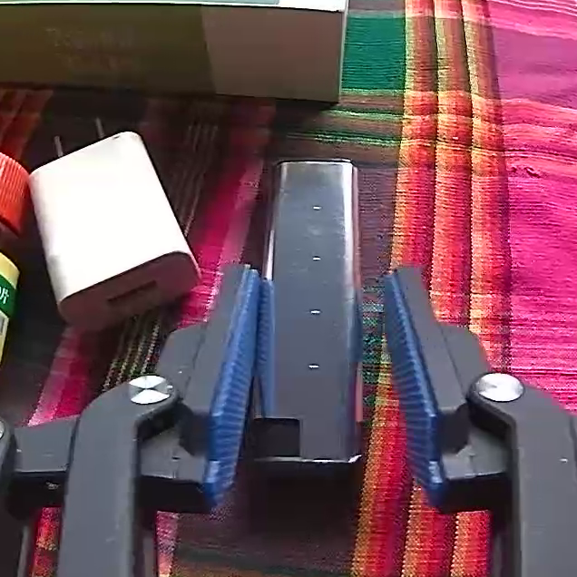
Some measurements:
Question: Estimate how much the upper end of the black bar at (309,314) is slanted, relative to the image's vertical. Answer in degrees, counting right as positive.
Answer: 1

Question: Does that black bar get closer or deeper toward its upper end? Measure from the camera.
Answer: Deeper.

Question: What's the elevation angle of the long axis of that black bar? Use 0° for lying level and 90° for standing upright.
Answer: 0 degrees.

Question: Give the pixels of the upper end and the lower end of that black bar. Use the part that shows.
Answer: (312,160) and (307,467)

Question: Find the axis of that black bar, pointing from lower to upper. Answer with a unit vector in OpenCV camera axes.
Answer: x=0.04, y=-0.91, z=0.41

